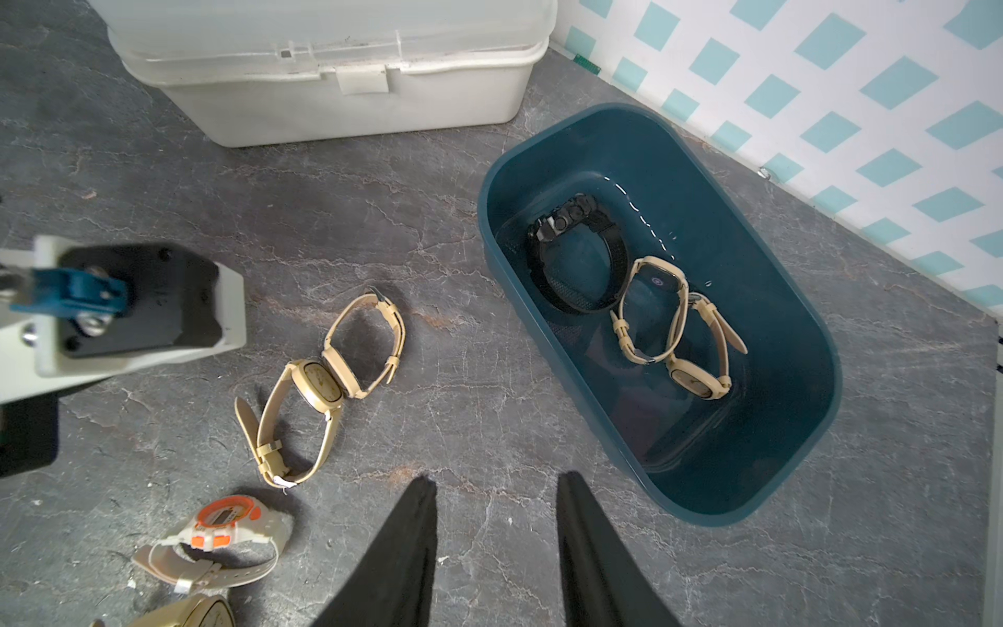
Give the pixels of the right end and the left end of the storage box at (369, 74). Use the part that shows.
(554, 58) and (135, 95)
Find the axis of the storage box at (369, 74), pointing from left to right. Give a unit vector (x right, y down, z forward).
(0.97, -0.19, 0.18)
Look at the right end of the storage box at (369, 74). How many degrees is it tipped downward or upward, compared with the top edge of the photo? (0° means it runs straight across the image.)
5 degrees upward
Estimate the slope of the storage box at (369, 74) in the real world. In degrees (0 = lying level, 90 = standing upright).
1 degree
